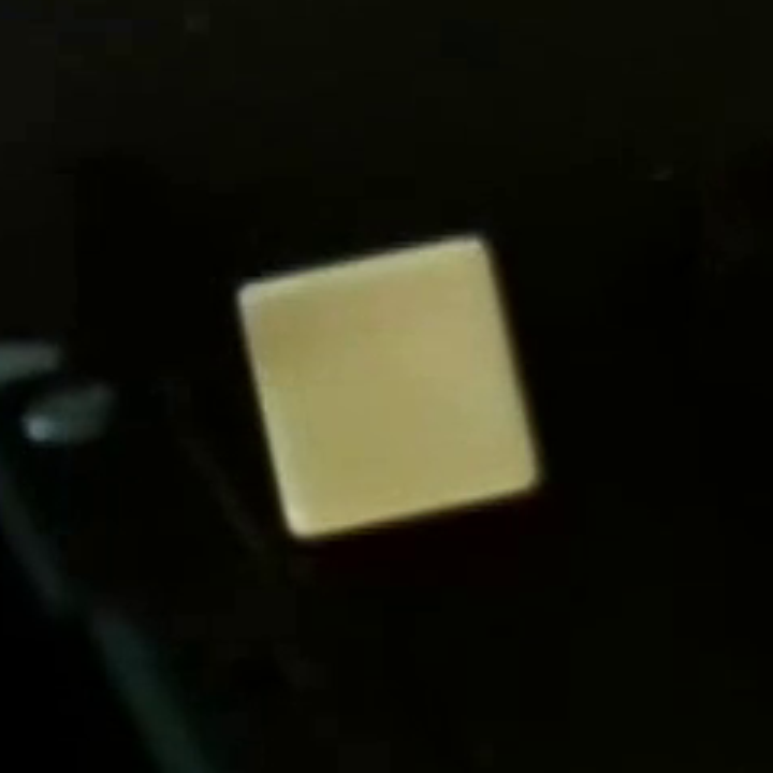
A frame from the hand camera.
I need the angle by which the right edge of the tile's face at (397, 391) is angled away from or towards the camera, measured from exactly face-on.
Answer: 7 deg away
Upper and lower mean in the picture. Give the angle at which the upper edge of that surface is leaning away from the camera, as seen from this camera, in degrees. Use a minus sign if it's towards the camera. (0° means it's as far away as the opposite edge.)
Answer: -5
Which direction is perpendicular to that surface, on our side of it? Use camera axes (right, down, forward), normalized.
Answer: x=0.12, y=0.09, z=-0.99
